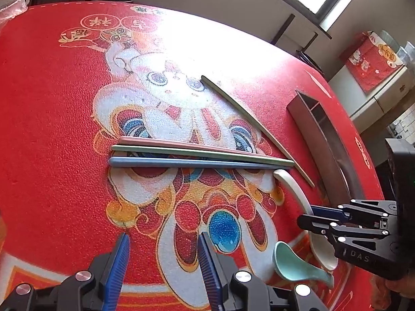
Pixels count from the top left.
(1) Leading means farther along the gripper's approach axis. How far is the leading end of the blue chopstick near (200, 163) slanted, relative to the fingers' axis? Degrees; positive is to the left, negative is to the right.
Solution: -74
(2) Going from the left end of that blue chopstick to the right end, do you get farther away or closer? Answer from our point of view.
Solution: farther away
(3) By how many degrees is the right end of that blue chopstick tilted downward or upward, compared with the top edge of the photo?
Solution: 2 degrees down
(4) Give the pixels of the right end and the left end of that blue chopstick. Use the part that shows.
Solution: (291, 168) and (108, 162)
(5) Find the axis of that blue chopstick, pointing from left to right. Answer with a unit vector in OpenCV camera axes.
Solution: x=0.87, y=0.04, z=0.50
